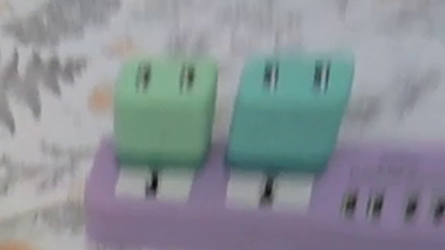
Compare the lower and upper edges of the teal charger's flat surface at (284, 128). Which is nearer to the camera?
upper
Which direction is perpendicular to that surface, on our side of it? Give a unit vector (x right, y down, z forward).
(-0.09, 0.65, -0.76)
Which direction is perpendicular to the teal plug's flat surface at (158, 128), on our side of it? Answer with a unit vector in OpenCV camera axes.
(-0.07, 0.66, -0.75)
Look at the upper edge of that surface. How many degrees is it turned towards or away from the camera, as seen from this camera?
towards by 42 degrees
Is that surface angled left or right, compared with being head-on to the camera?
left
